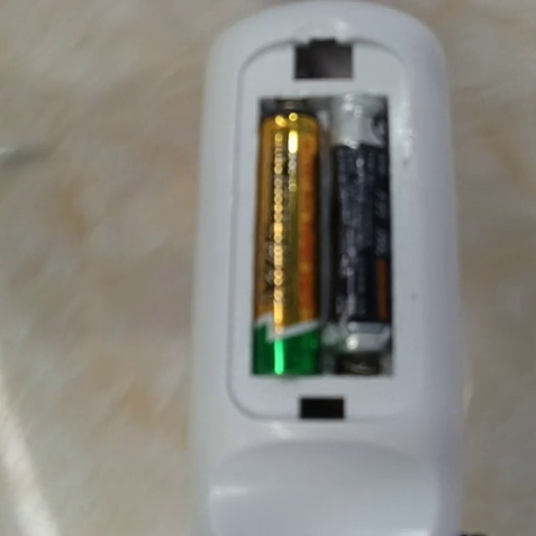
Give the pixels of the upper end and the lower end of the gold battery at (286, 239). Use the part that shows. (283, 103) and (289, 374)
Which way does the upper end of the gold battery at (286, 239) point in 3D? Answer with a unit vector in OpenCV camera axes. [-0.02, -0.98, 0.21]
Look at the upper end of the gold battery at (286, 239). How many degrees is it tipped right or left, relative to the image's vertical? Left by 1 deg
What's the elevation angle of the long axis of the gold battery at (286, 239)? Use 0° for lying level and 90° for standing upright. 10 deg
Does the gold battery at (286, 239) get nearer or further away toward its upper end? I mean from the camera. Further away
